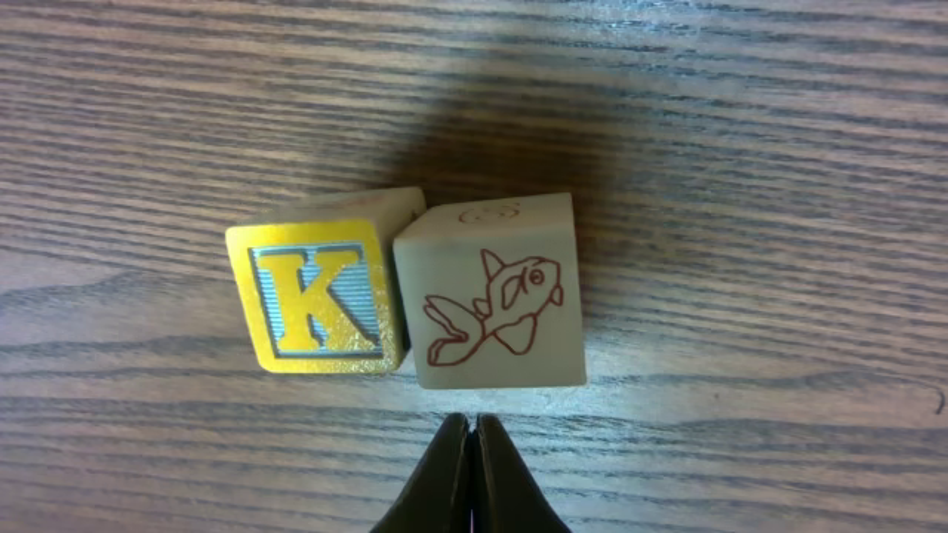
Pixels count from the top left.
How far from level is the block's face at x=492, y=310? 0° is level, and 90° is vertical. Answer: 2°.
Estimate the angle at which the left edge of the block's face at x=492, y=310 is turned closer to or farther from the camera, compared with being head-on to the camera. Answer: 7° farther from the camera.
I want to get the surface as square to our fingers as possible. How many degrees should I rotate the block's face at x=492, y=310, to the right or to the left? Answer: Turn it 8° to the right.
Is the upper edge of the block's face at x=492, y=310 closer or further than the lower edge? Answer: Closer.
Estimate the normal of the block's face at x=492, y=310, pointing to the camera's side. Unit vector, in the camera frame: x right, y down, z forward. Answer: (-0.14, 0.31, -0.94)
